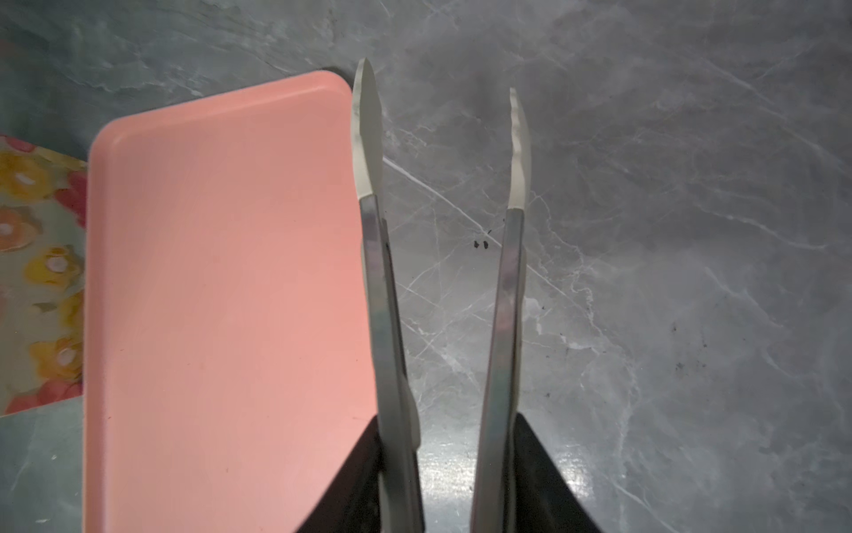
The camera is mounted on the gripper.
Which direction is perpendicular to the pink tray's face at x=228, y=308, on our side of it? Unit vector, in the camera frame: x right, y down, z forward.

[-0.19, -0.07, -0.98]

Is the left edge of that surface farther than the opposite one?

Yes

